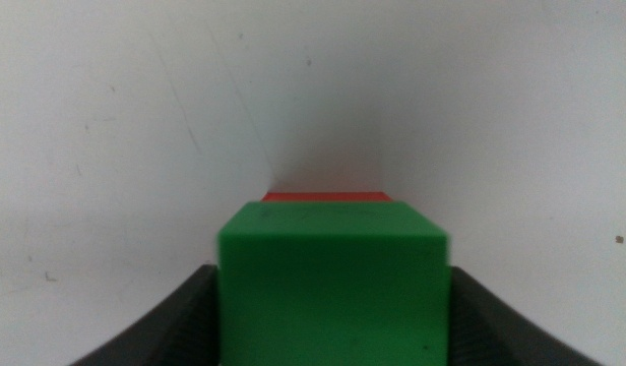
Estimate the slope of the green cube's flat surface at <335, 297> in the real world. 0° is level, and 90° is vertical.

1°.

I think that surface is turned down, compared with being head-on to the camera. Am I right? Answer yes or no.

Yes.

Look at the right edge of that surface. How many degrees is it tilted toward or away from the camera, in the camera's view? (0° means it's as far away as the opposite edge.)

Away by 5°.

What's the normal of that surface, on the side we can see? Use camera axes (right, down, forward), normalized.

x=0.04, y=0.08, z=-1.00

